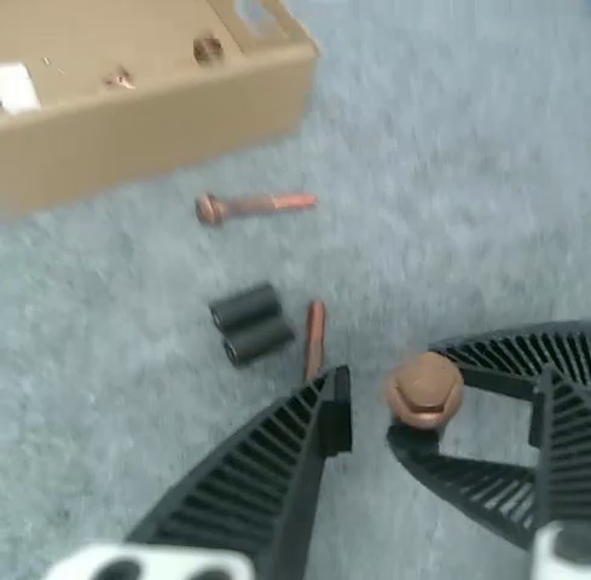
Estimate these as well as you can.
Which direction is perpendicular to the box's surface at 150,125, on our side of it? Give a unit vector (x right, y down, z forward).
(0.51, 0.79, -0.34)
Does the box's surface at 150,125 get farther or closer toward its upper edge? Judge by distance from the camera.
Closer
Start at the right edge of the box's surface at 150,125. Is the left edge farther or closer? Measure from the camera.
Closer
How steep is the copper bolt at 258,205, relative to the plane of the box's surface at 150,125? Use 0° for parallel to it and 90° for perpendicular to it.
11°
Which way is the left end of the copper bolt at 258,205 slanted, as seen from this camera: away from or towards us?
Towards
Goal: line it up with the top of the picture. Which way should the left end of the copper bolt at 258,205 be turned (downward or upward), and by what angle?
Turn it 6° up
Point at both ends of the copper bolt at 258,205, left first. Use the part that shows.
196,211 and 317,199
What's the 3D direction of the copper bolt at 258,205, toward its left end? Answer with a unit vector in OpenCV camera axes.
(-0.91, 0.18, -0.37)
